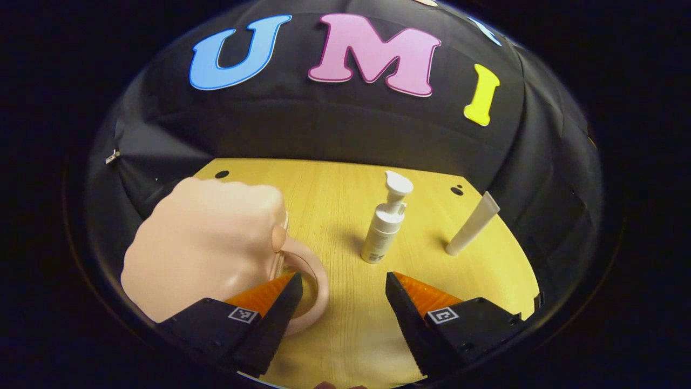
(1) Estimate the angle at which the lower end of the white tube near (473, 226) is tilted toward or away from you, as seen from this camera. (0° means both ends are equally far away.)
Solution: 36 degrees away from me
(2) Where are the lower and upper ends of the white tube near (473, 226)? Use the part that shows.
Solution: (447, 253) and (495, 197)
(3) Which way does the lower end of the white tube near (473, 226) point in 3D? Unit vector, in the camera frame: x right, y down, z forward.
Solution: x=-0.06, y=0.77, z=0.63
